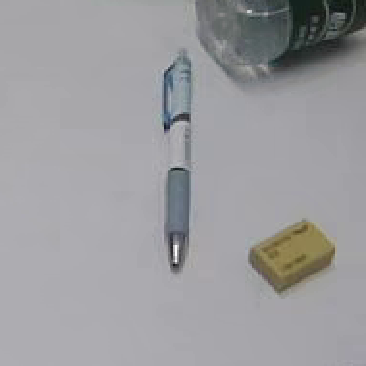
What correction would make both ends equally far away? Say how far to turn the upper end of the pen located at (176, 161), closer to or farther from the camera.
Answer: Turn it closer to the camera by 46 deg
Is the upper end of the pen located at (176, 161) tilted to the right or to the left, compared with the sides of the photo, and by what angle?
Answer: 0 deg
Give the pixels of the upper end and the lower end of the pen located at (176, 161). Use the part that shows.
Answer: (176, 51) and (177, 270)
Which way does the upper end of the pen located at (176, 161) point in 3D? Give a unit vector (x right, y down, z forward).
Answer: x=-0.01, y=-0.72, z=0.69
